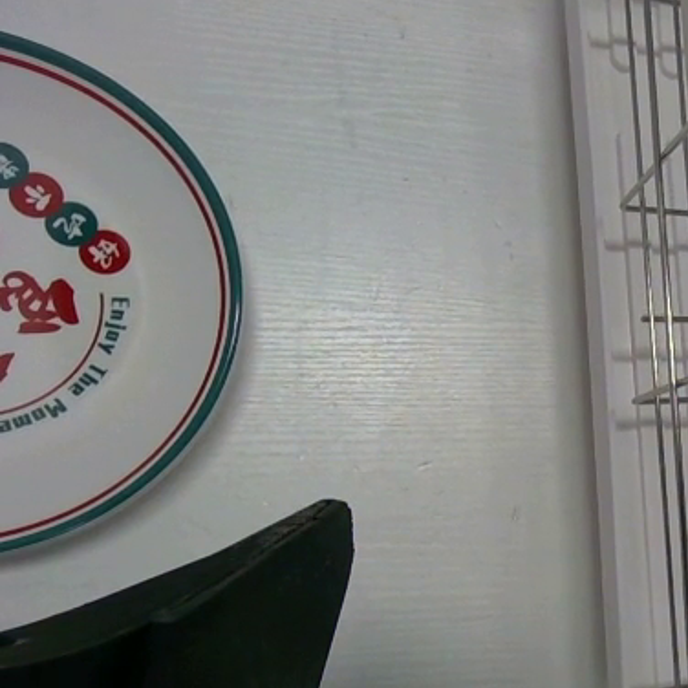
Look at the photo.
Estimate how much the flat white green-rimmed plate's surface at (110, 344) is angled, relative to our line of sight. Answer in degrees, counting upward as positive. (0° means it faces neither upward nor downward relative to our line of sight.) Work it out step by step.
Normal (right, down, forward): (-0.03, -0.21, -0.98)
Result: 12
